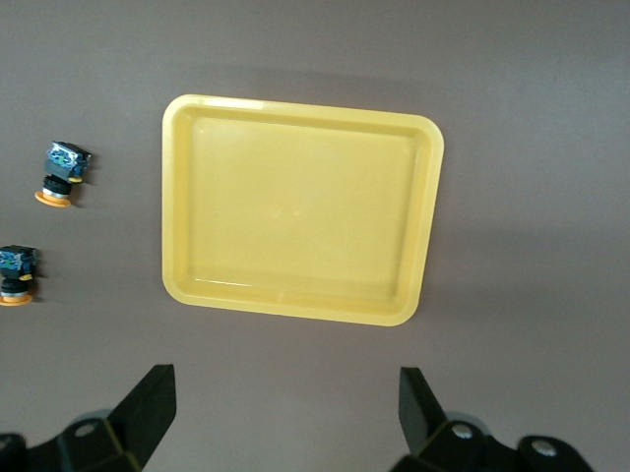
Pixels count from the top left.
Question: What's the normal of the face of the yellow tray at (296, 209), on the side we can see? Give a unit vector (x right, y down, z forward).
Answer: [-0.05, 0.21, -0.98]

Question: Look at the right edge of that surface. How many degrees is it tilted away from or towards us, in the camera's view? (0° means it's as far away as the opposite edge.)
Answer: towards by 6 deg

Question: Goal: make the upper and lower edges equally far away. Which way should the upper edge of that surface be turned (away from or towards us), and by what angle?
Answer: turn it away from us by 8 deg

